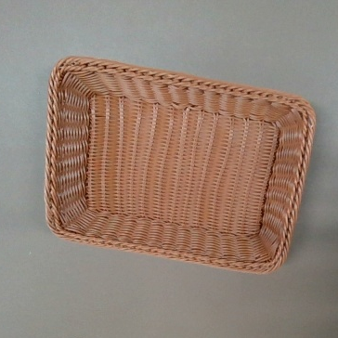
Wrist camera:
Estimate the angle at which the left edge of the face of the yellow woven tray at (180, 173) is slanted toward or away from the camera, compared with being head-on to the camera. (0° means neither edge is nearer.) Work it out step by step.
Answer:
Normal (right, down, forward): [-0.16, 0.12, -0.98]
Result: 7° away
